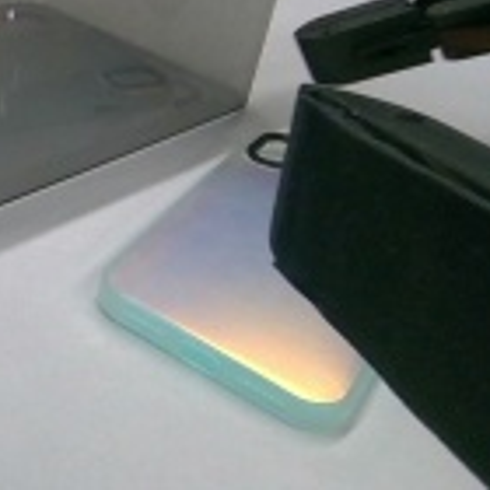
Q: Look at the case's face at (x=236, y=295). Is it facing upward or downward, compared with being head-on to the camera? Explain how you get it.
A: Normal (right, down, forward): (0.26, -0.81, -0.53)
Result: Upward
